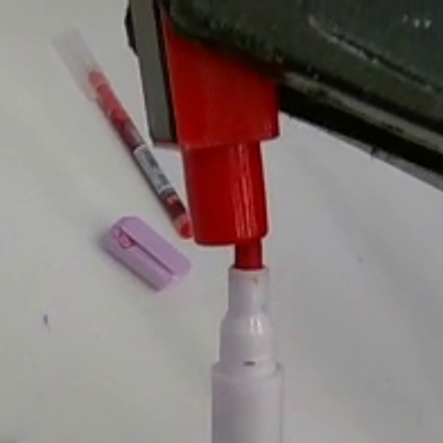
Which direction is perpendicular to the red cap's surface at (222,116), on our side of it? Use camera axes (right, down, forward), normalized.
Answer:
(0.27, 0.19, -0.94)
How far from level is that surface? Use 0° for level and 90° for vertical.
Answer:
53°
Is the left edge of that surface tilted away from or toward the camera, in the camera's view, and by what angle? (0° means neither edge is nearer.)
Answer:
toward the camera by 16°
